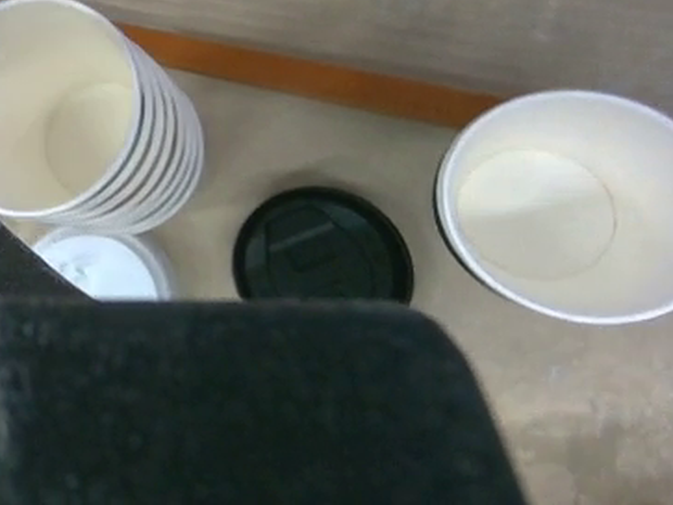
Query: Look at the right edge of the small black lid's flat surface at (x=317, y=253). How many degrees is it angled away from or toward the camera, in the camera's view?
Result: 0 degrees.
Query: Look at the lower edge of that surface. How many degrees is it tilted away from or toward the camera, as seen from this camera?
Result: Toward by 3 degrees.
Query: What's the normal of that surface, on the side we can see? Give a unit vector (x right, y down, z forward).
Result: x=0.01, y=-0.06, z=-1.00
